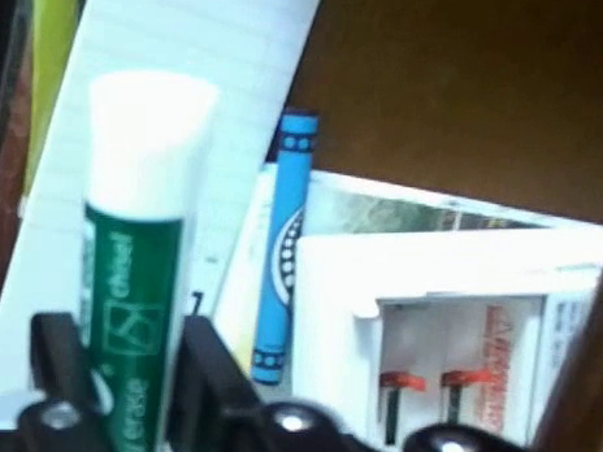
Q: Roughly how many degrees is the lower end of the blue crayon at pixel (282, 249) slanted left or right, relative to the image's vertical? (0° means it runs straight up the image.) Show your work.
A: Ends: lower (266, 384); upper (299, 112)
Result: 7 degrees left
